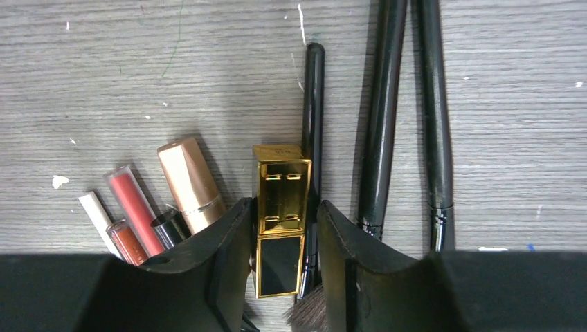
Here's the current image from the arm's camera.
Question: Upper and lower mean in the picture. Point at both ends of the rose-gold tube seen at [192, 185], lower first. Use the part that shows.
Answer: [209, 227] and [174, 141]

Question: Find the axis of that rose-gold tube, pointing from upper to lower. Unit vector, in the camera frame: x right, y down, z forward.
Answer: [0.30, 0.93, 0.21]

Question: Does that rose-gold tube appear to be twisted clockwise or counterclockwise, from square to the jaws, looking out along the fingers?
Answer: Counterclockwise

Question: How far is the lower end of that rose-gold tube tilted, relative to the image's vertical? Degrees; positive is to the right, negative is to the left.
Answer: 22

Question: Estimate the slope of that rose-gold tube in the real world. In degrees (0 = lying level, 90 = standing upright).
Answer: 6°

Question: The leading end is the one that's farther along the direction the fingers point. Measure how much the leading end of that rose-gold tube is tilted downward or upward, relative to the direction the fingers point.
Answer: Upward by 53°

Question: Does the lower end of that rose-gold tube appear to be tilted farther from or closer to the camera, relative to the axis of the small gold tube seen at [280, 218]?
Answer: Closer to the camera

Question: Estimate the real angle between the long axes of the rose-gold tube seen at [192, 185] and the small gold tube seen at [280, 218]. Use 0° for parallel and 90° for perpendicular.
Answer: 21°

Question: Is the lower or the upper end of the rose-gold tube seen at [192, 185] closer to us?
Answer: The upper end

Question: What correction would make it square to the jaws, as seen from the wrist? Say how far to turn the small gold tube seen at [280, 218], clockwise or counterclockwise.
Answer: Turn it counterclockwise by 4°

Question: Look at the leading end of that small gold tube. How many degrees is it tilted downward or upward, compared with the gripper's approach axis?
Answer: Upward by 55°

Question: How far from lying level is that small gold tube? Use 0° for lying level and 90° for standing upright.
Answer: 6°

